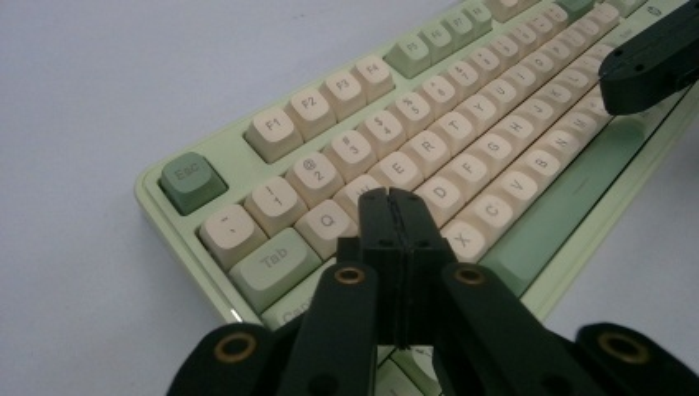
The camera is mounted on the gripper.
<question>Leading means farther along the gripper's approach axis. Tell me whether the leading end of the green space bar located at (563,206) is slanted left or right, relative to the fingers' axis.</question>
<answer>right</answer>
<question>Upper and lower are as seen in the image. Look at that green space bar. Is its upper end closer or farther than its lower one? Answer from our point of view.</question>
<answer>farther</answer>
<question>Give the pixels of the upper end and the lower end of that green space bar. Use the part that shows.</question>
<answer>(639,118) and (499,280)</answer>
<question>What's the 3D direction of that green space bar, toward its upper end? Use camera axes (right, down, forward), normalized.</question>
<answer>[0.73, -0.55, 0.40]</answer>
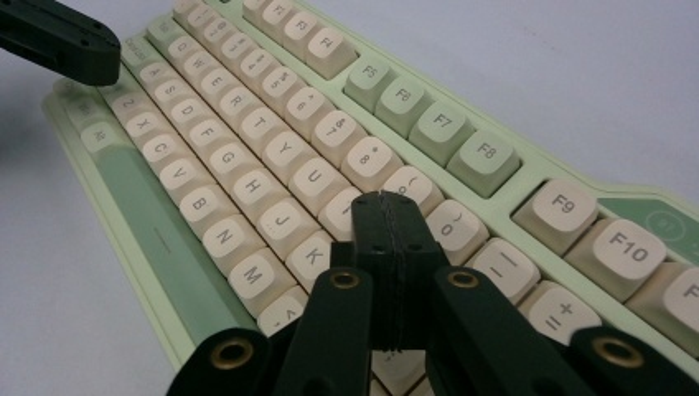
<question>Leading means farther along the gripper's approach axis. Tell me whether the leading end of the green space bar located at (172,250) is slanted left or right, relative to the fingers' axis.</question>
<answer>left</answer>
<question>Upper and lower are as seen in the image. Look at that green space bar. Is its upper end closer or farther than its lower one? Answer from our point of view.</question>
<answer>farther</answer>
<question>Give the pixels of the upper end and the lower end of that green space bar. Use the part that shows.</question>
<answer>(112,148) and (229,345)</answer>
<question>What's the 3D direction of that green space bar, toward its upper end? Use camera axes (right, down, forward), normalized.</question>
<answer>[-0.64, -0.62, 0.46]</answer>
